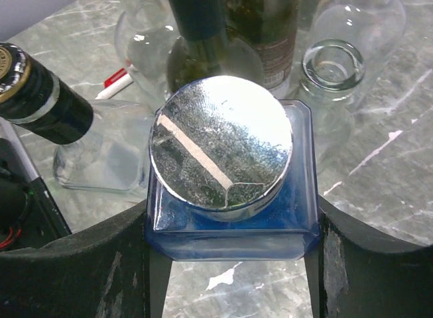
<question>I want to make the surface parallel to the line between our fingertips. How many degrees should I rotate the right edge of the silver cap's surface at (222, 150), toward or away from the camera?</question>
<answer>Turn it 3° away from the camera</answer>
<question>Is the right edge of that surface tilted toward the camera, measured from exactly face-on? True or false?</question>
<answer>True</answer>
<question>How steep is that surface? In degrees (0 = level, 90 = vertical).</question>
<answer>1°</answer>
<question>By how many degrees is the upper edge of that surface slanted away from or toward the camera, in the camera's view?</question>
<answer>18° away</answer>
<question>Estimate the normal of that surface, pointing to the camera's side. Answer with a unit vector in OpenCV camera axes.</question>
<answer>[-0.17, -0.28, -0.94]</answer>
